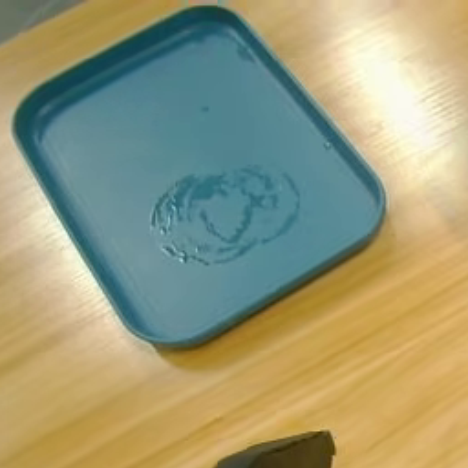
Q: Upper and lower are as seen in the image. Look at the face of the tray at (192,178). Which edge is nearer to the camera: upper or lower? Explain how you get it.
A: Normal (right, down, forward): (-0.39, -0.58, -0.71)
Result: the lower edge
